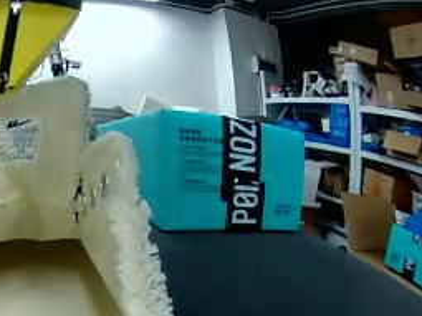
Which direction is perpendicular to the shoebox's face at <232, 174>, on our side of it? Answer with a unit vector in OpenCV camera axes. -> x=0.49, y=0.06, z=-0.87
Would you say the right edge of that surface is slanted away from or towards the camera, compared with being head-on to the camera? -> away
